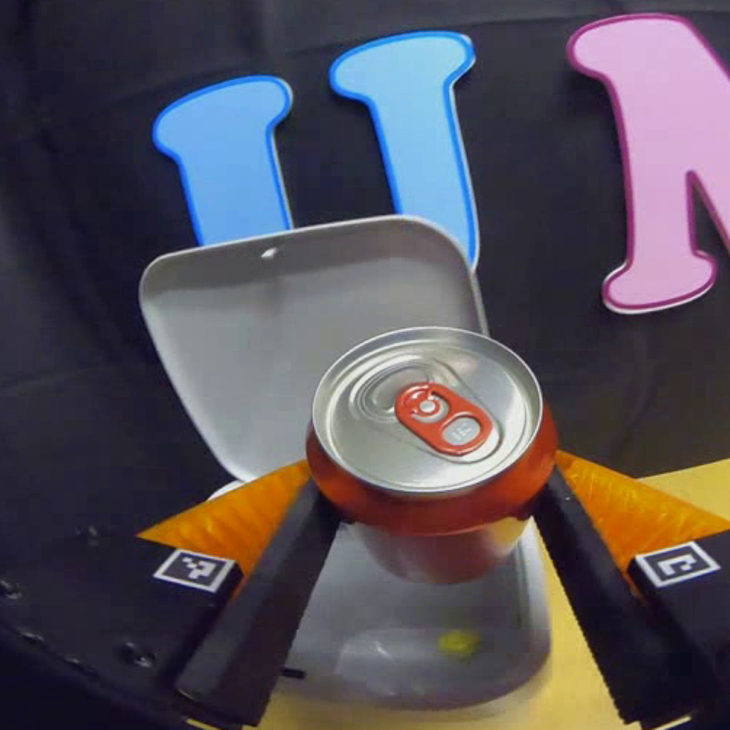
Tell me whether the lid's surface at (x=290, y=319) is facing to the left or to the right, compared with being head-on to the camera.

left

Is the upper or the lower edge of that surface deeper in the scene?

lower

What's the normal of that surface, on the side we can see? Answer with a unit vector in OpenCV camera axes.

[-0.17, 0.52, -0.84]

